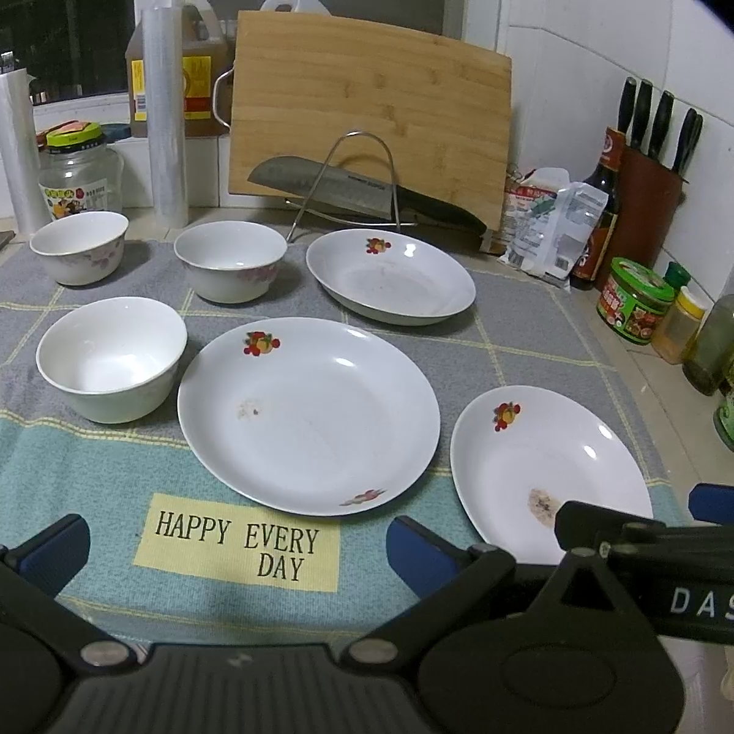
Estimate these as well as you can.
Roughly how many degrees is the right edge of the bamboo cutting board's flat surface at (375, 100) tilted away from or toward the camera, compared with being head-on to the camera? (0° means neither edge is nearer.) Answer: 11° away from the camera.
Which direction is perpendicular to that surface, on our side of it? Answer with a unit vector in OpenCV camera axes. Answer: (0.15, 0.38, -0.91)
